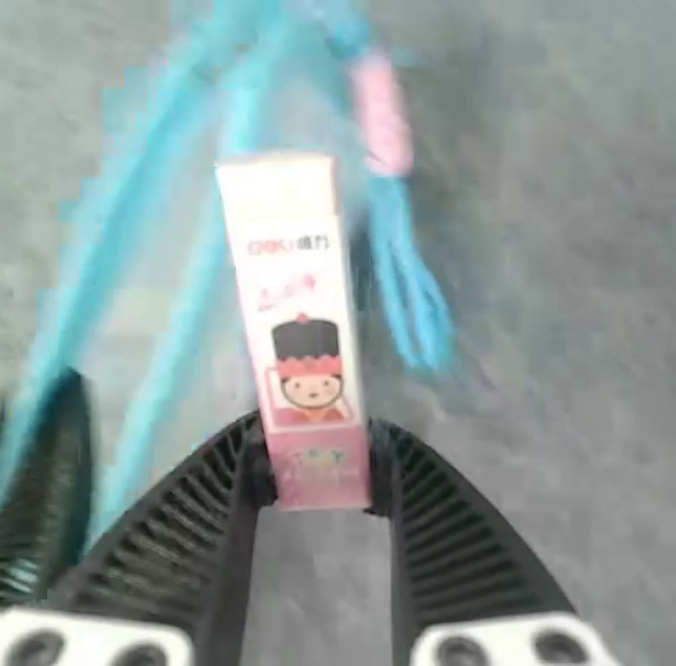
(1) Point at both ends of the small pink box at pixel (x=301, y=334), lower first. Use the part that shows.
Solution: (x=327, y=514) and (x=273, y=152)
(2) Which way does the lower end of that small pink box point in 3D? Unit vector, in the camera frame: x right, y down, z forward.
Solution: [0.13, 0.95, 0.29]
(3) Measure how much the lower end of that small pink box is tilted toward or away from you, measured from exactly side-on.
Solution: Away from me by 18 deg
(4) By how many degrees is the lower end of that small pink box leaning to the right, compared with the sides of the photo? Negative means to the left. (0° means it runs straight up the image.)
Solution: 9
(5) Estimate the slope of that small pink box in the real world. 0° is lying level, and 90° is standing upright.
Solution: 20 deg
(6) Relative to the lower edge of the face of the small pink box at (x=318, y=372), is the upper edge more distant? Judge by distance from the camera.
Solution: Nope
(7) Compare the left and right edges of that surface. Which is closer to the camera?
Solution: The right edge
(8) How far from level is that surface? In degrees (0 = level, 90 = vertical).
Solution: 18 deg
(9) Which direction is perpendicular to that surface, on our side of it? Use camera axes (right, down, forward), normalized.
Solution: [-0.13, 0.28, -0.95]
